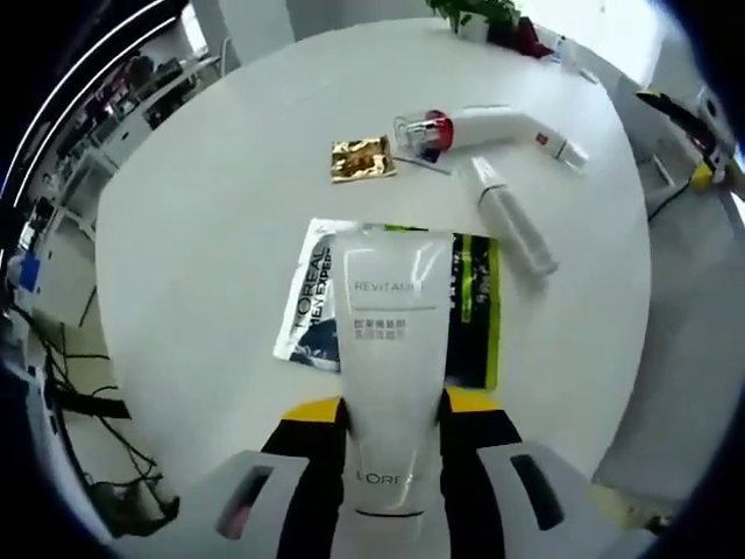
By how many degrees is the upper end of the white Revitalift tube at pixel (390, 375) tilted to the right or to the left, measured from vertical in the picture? Left by 2°
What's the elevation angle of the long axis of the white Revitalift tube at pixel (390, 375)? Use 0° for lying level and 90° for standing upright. 24°
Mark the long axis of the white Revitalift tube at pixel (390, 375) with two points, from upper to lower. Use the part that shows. (385, 230) and (393, 516)
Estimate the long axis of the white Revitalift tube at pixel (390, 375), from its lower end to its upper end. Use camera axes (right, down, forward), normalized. [-0.04, -1.00, -0.02]
